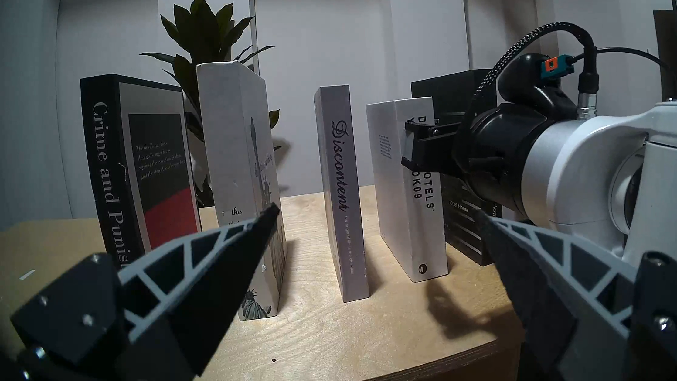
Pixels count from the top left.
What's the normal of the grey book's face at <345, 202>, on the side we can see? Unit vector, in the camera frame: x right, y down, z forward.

(0.07, 0.26, -0.96)

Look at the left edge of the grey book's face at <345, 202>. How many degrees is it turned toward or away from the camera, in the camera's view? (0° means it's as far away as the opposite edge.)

6 degrees toward

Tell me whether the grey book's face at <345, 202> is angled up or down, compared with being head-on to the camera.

down

